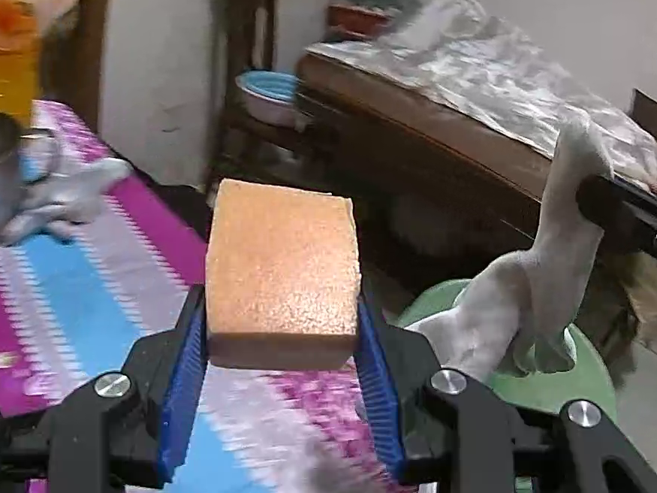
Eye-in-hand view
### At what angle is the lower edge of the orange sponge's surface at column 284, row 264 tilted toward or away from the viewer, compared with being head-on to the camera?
toward by 29 deg

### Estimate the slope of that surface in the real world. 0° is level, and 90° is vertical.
23 deg

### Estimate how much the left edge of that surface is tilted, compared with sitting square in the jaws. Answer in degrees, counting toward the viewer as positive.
4

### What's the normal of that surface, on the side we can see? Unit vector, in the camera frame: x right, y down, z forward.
x=0.17, y=-0.52, z=-0.84

